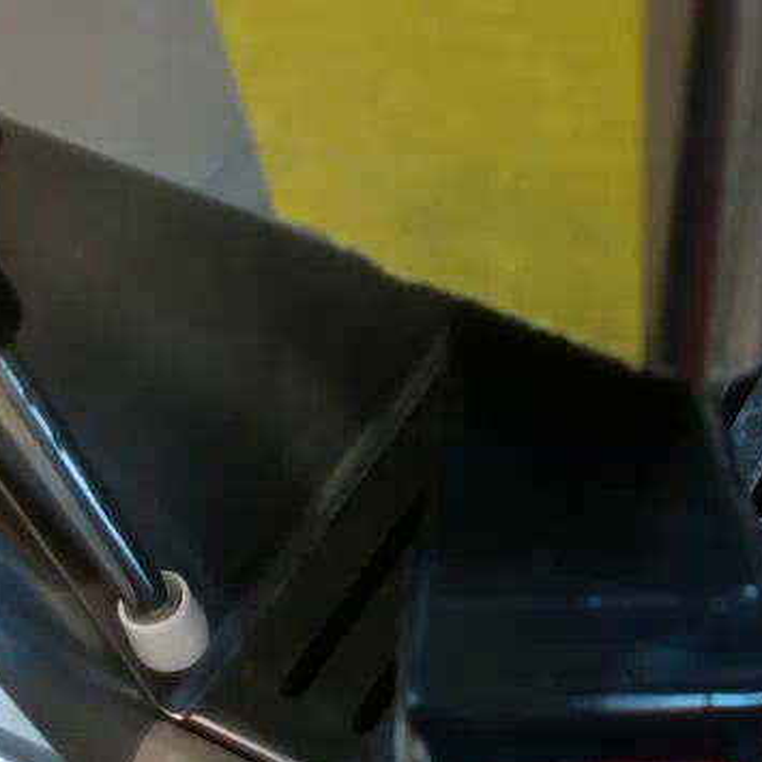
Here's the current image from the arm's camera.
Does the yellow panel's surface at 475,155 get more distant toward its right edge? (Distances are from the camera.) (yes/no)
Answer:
No.
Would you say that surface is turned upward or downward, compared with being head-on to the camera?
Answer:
Down.
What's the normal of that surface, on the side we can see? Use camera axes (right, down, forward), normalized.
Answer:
[-0.47, 0.67, -0.58]
